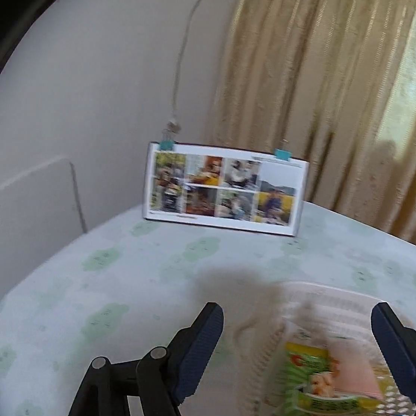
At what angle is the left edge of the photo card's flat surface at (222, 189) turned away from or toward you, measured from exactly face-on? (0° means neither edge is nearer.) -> away by 7°
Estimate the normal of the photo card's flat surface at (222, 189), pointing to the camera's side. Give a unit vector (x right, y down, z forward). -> (-0.18, 0.16, -0.97)
